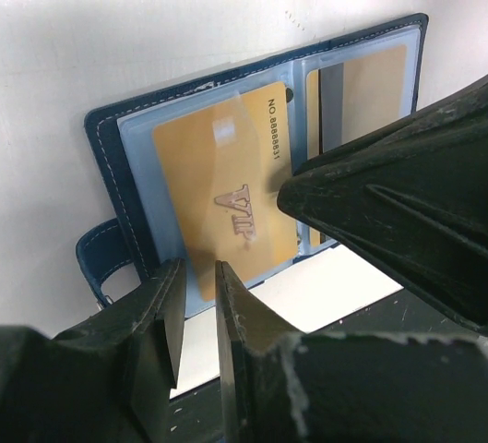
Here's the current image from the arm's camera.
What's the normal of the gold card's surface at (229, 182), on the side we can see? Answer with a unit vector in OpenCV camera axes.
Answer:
(0.52, 0.41, -0.75)
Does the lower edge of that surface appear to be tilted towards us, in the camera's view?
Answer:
No.
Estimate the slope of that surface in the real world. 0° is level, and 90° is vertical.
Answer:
1 deg.
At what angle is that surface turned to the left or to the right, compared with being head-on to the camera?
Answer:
Right by 31 deg.
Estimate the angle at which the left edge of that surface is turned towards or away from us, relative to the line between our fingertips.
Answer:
Towards by 28 deg.
